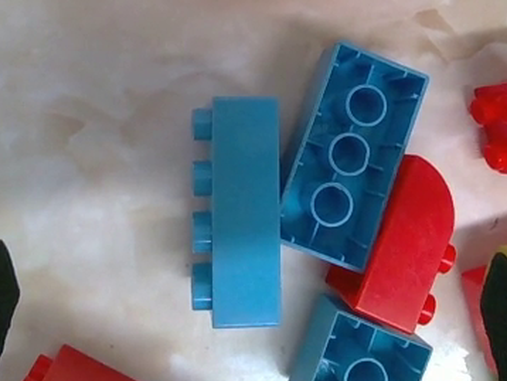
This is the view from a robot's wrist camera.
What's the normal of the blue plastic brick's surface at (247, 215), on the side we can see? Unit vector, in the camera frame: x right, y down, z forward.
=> x=0.08, y=0.08, z=-0.99
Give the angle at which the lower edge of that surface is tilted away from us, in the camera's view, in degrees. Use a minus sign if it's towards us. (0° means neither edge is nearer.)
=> 7
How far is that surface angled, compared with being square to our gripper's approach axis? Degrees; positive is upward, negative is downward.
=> 34
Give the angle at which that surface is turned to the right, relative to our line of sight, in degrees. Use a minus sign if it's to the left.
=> 4
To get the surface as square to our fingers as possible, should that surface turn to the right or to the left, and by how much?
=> Turn it 5 degrees left
